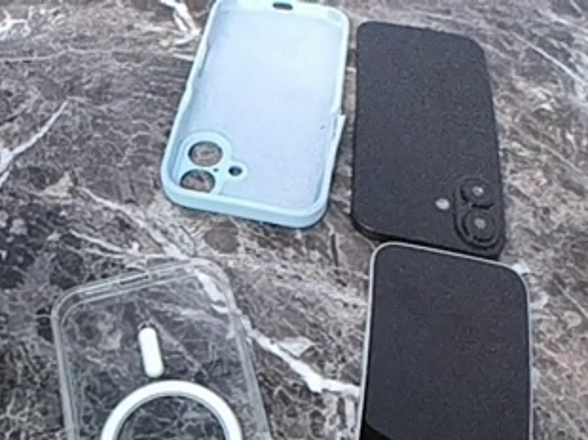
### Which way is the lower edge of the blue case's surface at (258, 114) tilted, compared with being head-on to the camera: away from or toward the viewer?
toward

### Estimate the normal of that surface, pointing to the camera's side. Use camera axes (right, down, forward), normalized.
[0.04, -0.57, -0.82]

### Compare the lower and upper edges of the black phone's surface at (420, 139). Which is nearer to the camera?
lower

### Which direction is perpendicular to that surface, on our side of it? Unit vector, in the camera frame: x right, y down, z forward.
[0.05, -0.58, -0.81]

